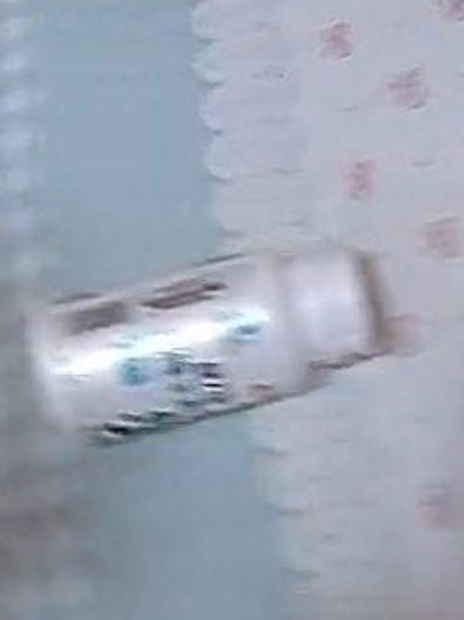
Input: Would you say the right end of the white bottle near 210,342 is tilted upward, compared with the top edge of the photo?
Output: yes
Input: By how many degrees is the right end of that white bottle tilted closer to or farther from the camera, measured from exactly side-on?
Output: 2° closer
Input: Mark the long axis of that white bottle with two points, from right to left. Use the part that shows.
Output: 383,294 and 37,392
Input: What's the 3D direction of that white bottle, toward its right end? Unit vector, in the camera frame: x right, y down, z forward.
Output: [0.96, -0.27, -0.01]
